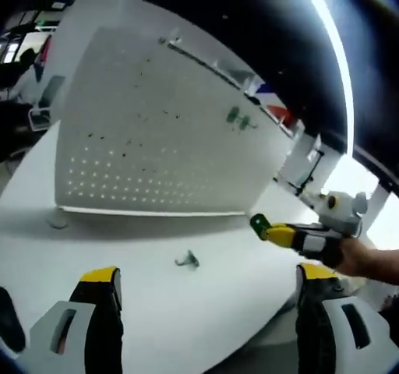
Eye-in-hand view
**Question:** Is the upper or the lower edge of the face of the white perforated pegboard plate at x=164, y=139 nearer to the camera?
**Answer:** the upper edge

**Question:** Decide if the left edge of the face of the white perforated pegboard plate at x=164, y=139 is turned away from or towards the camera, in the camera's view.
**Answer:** towards the camera

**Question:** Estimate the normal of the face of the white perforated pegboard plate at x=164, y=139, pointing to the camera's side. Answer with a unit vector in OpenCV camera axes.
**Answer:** x=0.48, y=0.57, z=-0.67

